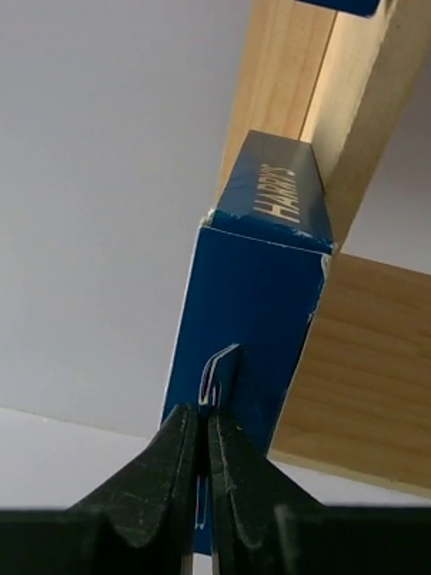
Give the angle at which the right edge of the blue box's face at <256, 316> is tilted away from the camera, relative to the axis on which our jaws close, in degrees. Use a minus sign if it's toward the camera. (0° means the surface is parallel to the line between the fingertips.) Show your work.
Normal (right, down, forward): x=-0.15, y=0.28, z=-0.95
Line between the fingertips: x=1.00, y=0.01, z=0.02
Result: -10

